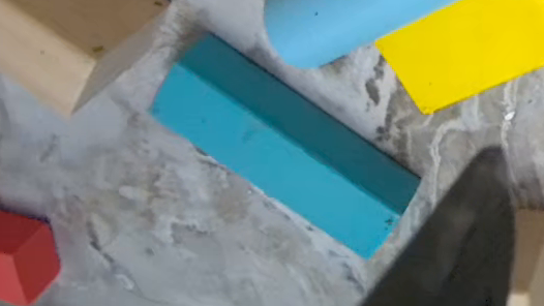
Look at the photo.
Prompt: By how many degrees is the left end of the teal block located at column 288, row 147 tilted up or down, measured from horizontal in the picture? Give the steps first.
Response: Ends: left column 175, row 64; right column 395, row 225
Result: 36° up.

